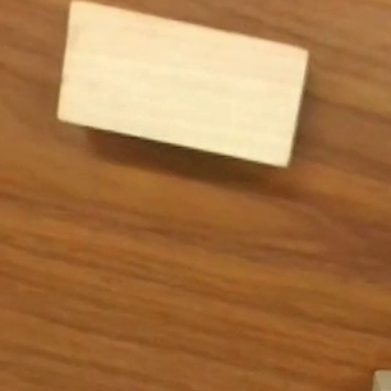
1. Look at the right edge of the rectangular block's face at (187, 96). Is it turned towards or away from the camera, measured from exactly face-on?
Towards.
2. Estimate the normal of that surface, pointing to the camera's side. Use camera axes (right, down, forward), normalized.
(-0.15, 0.01, -0.99)
